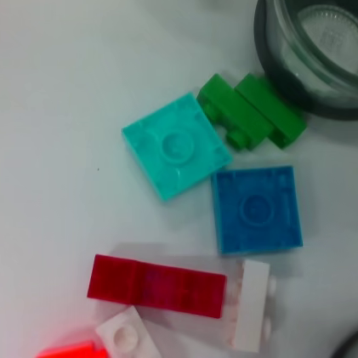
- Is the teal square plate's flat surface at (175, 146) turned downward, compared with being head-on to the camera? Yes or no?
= No.
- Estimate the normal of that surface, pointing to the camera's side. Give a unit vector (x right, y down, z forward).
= [0.07, -0.12, -0.99]
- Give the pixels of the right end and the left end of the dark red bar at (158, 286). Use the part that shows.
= (225, 300) and (90, 273)
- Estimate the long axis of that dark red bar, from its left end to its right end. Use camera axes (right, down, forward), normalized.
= [0.97, 0.21, 0.08]
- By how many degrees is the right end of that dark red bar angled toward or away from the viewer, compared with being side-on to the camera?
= 5° away.
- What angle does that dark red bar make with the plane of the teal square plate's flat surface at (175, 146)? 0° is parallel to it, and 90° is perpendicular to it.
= 2°.
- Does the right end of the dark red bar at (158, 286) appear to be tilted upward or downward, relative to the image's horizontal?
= Down.
